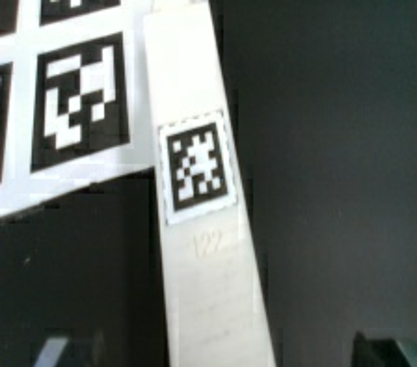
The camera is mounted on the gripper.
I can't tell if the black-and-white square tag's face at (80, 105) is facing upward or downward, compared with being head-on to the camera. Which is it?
up
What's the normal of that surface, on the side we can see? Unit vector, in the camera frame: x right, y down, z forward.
[-0.01, -0.57, -0.82]
